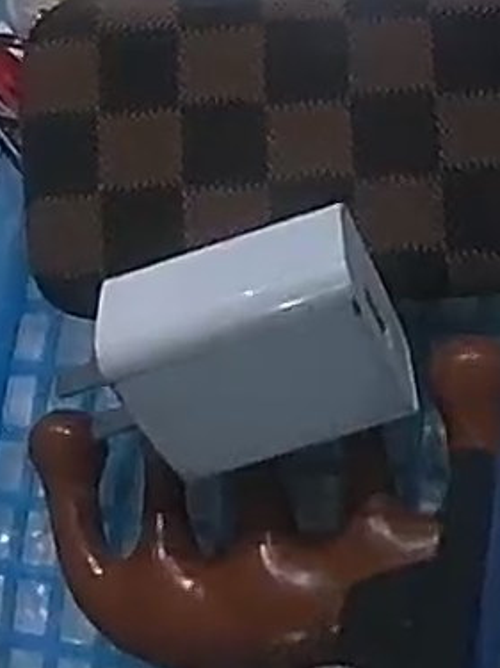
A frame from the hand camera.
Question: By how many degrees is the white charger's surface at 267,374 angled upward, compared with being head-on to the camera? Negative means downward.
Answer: -43

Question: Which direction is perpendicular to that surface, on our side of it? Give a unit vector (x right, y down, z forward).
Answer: x=0.01, y=0.66, z=-0.76

